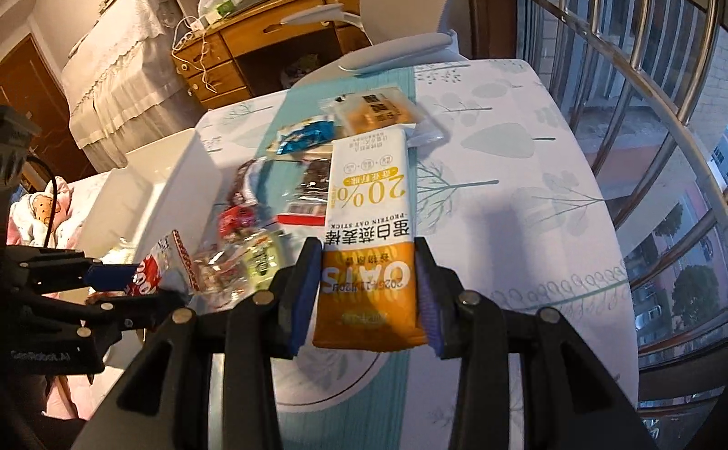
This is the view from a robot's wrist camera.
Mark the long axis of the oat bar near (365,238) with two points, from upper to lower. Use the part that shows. (368,123) and (363,352)
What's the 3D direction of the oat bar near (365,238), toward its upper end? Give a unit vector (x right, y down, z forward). x=0.02, y=-0.90, z=0.43
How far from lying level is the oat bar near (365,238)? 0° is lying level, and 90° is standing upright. 4°
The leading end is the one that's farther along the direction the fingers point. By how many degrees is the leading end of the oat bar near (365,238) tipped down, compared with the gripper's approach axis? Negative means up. -39
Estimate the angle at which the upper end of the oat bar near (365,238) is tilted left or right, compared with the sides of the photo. 1° right
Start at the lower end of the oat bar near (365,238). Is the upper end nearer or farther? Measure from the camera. farther
